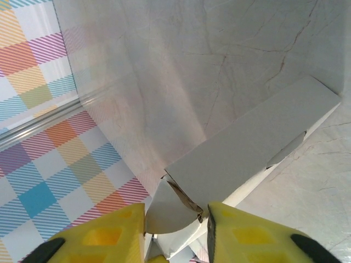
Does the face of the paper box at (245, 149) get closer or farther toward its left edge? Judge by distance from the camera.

closer

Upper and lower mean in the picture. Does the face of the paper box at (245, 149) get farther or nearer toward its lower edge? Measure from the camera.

nearer

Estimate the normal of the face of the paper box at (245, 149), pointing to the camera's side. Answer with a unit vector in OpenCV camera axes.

[0.09, -0.55, -0.83]

